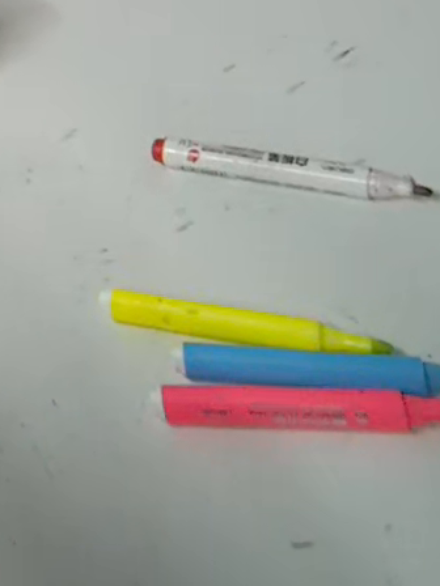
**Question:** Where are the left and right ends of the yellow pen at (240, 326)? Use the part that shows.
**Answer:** (106, 307) and (393, 348)

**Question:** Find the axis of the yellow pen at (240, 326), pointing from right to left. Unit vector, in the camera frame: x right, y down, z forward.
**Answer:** [-0.99, -0.05, 0.16]

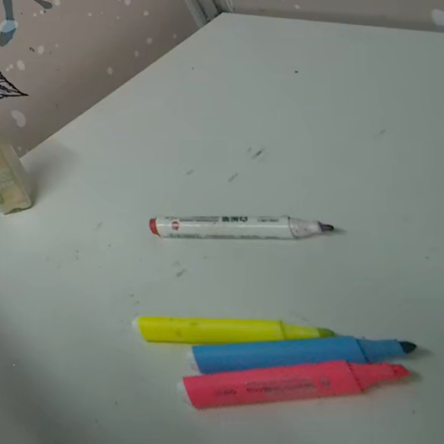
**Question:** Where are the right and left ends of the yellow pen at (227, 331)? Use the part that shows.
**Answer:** (332, 332) and (136, 330)

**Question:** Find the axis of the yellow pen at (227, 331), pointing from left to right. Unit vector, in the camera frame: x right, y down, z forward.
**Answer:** [0.96, -0.22, -0.17]

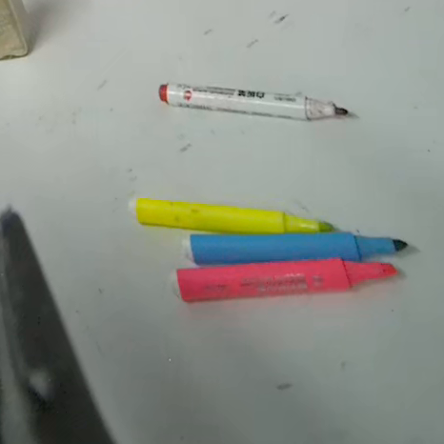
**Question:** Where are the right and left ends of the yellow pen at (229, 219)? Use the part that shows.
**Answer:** (333, 228) and (135, 212)

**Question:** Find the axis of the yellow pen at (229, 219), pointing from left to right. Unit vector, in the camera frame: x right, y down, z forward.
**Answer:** [0.98, -0.01, -0.18]

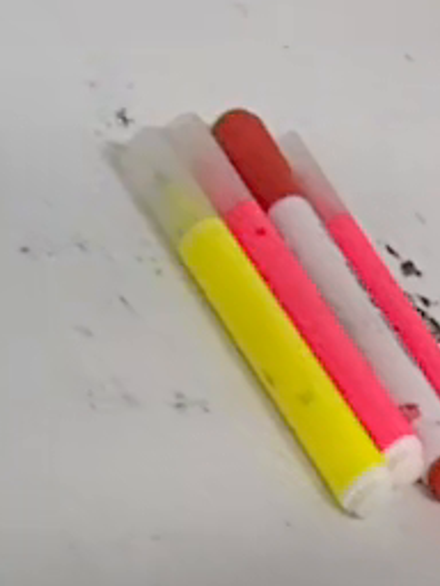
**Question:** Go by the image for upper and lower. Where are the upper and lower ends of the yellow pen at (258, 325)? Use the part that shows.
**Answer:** (129, 132) and (375, 502)

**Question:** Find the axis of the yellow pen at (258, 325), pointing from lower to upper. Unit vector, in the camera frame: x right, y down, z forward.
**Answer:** [-0.40, -0.59, 0.70]

